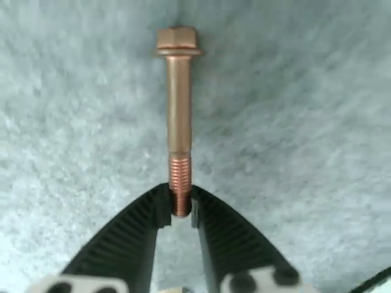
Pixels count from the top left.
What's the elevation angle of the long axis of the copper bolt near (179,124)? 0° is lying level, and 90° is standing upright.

15°

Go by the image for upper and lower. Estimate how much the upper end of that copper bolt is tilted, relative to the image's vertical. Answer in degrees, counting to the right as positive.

-1

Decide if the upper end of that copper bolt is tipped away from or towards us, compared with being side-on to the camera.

towards

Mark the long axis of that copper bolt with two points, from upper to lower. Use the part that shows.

(178,26) and (181,217)

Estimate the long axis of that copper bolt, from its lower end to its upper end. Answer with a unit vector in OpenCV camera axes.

x=0.01, y=-0.91, z=-0.40

